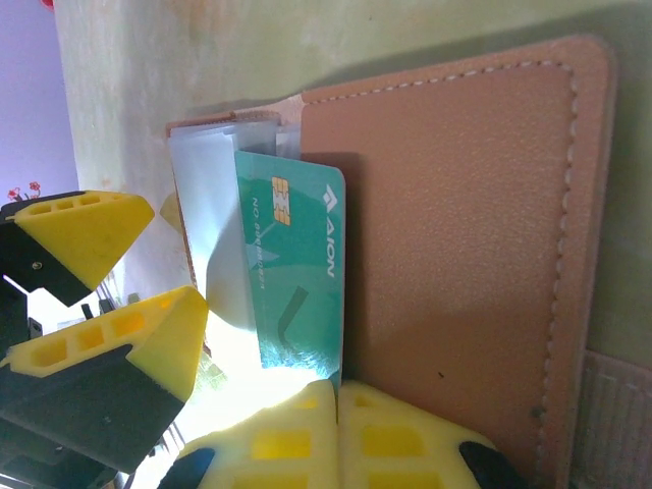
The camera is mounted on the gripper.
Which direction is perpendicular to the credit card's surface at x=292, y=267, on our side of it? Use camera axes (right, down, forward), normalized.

(-0.74, 0.22, -0.63)

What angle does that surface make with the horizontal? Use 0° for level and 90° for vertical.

5 degrees.

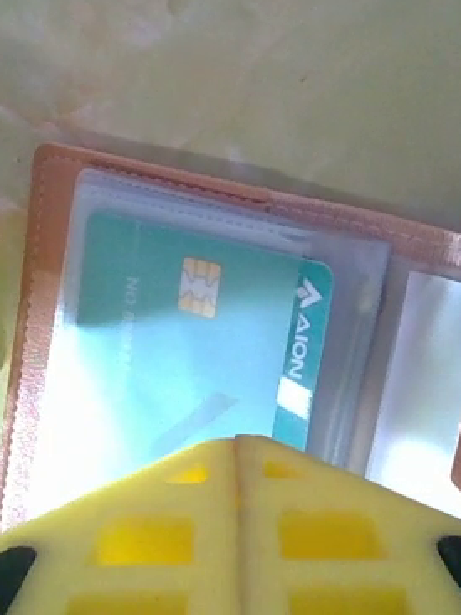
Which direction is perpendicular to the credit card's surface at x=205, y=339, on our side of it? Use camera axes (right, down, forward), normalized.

(-0.36, 0.24, -0.90)

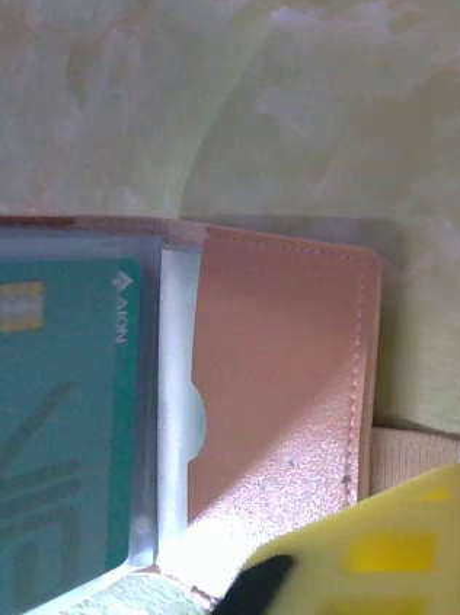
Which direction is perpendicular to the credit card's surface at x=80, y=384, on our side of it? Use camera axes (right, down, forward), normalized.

(0.71, 0.11, -0.70)

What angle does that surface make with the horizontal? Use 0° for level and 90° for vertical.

88 degrees.

